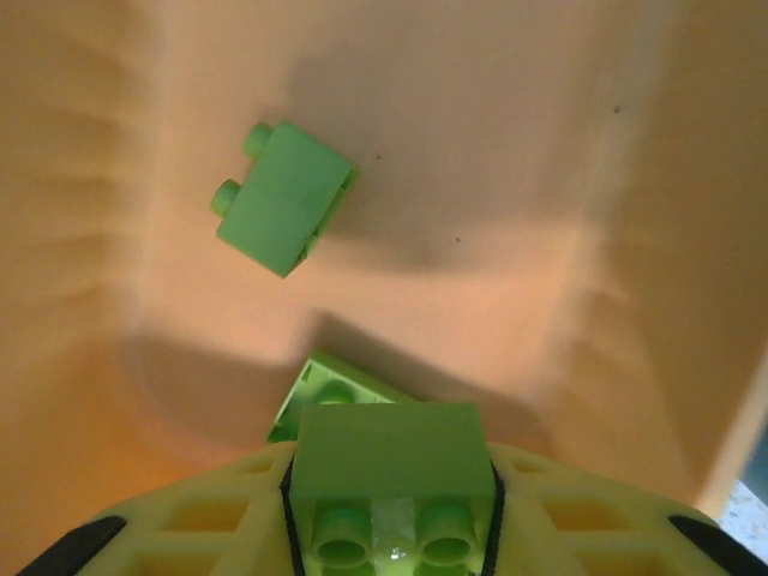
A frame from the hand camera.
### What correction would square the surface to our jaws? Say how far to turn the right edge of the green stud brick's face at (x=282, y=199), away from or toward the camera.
0°

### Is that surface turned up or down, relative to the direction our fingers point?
Up

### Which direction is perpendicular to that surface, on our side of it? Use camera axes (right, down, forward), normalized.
x=-0.01, y=0.21, z=-0.98

